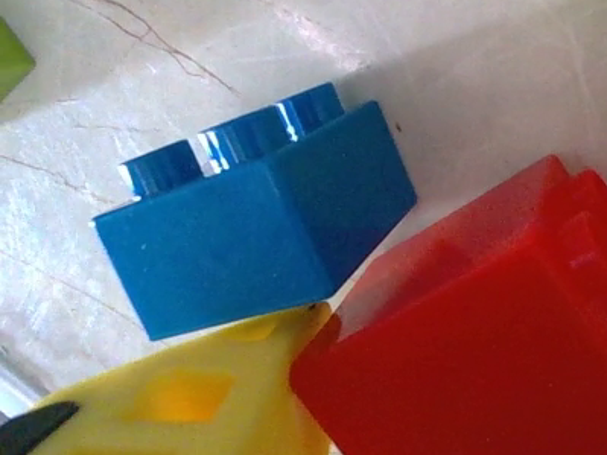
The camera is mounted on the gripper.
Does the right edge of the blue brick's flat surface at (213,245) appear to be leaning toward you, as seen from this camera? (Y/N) Y
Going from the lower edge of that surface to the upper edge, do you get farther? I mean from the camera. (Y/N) N
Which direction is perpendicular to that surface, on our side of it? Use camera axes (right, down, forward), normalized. [-0.47, 0.37, -0.80]
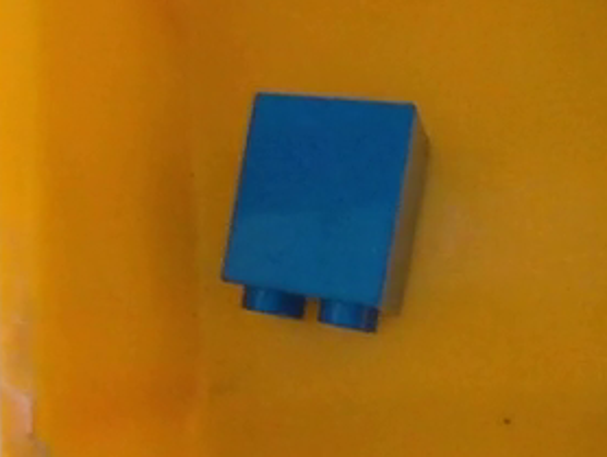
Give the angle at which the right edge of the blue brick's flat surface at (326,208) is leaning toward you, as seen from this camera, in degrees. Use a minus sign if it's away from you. 8
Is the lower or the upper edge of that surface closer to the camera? Lower
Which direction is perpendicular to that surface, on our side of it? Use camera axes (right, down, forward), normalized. [-0.17, -0.14, -0.98]
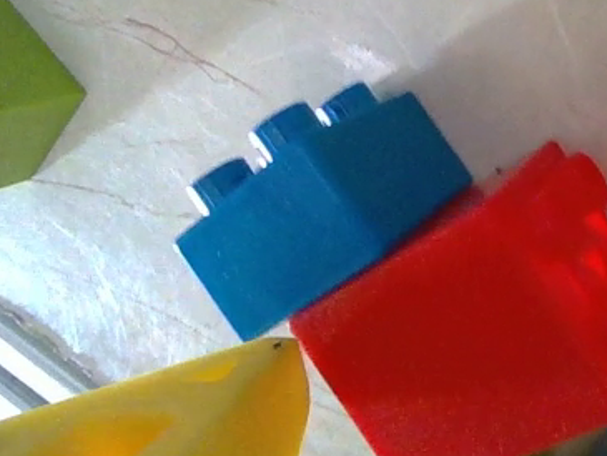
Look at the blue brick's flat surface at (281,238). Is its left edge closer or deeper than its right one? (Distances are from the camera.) Deeper
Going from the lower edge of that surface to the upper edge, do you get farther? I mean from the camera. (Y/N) N
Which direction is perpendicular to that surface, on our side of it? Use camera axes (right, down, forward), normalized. [-0.59, 0.32, -0.74]
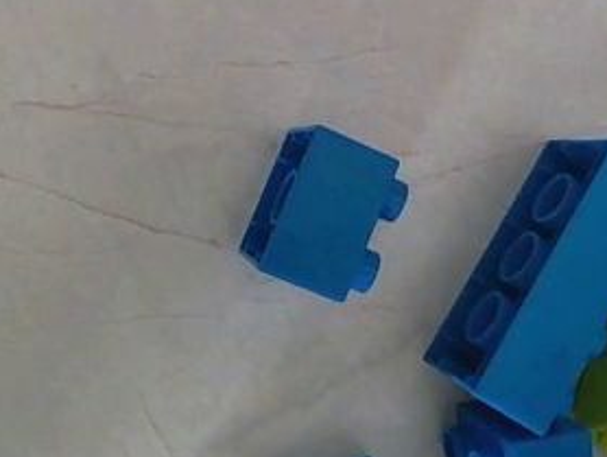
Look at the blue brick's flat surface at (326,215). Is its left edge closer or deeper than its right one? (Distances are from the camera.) Closer
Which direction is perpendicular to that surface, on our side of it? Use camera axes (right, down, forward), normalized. [0.17, 0.09, -0.98]
